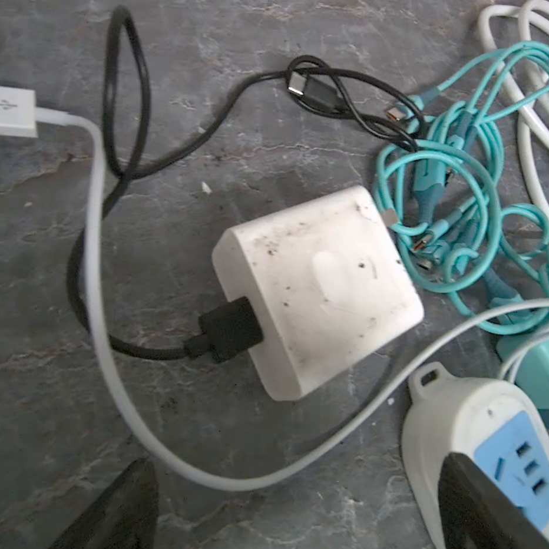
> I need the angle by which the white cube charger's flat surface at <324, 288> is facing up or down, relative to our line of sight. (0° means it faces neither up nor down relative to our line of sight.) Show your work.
Normal (right, down, forward): x=0.36, y=-0.27, z=-0.89
Result: 16 degrees up
